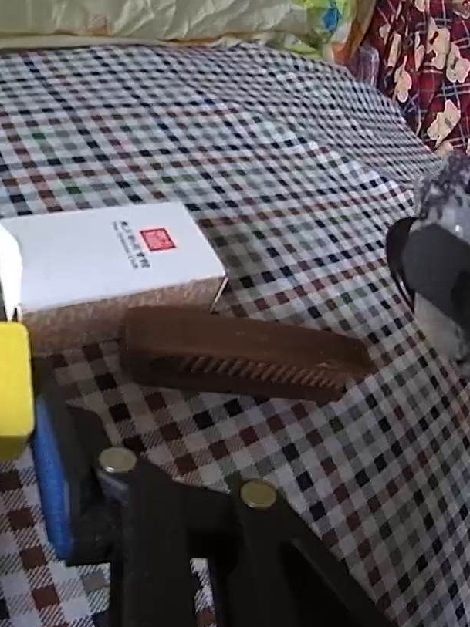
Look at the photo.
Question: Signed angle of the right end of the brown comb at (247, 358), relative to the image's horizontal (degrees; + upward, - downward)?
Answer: -8

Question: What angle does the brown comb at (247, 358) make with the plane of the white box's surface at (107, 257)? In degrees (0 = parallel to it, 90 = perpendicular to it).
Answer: 1 degree

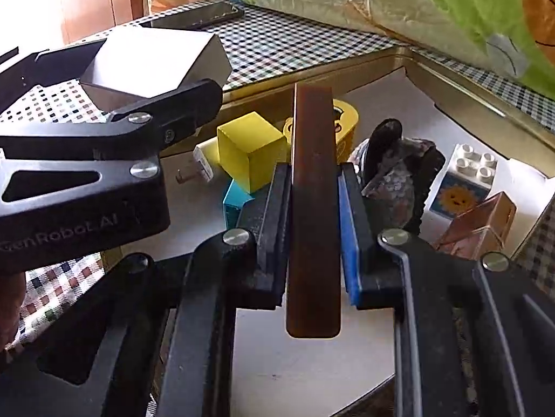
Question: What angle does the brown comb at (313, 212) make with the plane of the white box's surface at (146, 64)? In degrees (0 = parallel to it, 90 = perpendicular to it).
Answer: 4 degrees

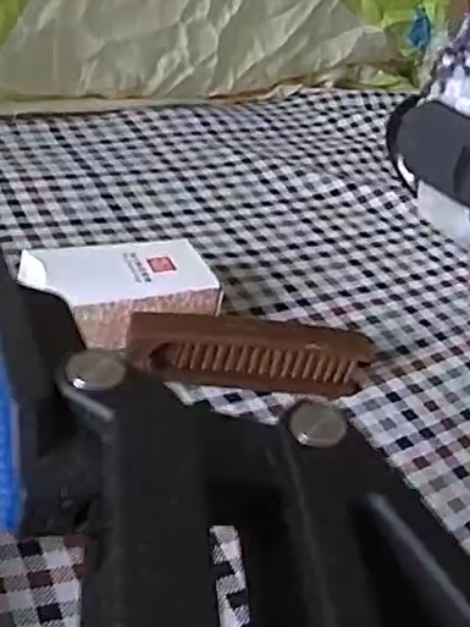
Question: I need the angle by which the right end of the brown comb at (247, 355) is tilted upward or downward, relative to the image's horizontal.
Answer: Down by 8 degrees

